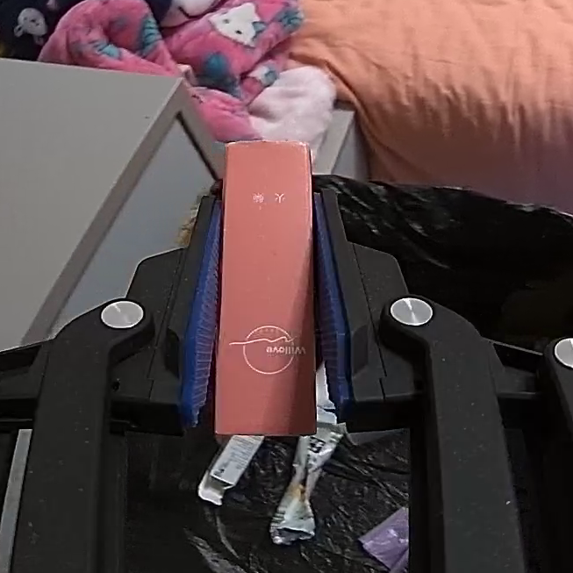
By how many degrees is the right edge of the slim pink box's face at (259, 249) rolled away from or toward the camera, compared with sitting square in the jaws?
Toward the camera by 5 degrees
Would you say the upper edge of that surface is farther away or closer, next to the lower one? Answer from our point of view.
Farther away
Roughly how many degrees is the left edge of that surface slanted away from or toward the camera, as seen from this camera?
Away from the camera by 6 degrees
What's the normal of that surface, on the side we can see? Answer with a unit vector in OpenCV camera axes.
[-0.06, -0.34, -0.94]
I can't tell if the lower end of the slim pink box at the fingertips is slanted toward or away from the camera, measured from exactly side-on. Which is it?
Toward the camera
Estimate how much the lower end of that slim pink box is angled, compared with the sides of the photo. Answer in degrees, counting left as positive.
1
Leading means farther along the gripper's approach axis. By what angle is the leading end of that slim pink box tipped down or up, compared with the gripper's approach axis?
Up by 35 degrees
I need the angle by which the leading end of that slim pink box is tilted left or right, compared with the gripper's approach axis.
Right by 1 degree
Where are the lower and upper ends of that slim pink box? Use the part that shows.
(260, 436) and (267, 141)
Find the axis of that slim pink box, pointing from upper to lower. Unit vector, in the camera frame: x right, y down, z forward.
[0.00, 0.95, -0.31]
